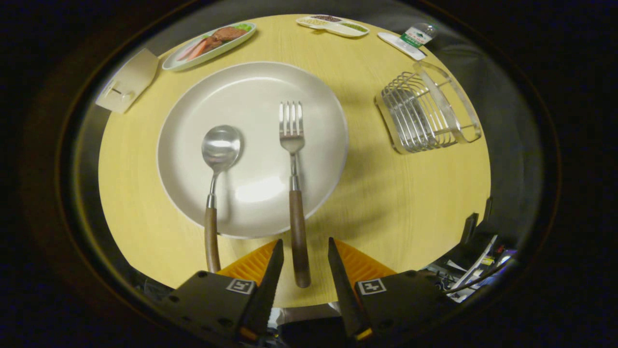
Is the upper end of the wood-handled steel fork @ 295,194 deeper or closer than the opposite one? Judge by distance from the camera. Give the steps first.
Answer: Ends: upper 291,101; lower 304,287
Axis, lower to upper (right, down, forward): (-0.08, -0.94, 0.34)
Result: deeper
